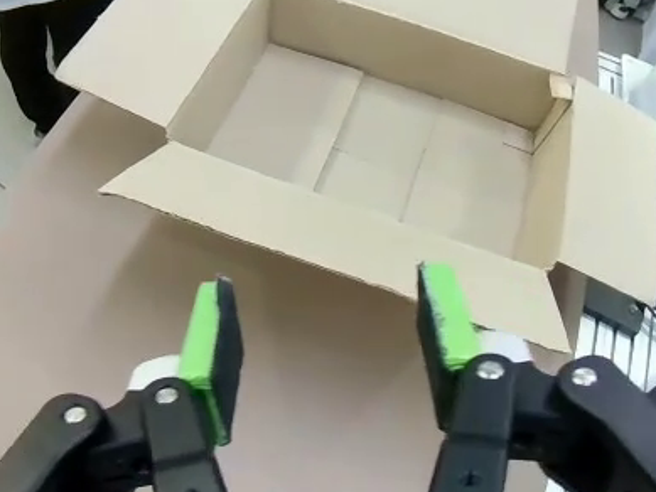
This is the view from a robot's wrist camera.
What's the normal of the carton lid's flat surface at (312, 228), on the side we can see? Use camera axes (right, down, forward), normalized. [0.31, -0.85, -0.42]
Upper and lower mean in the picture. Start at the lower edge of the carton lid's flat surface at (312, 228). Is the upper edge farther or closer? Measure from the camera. Farther
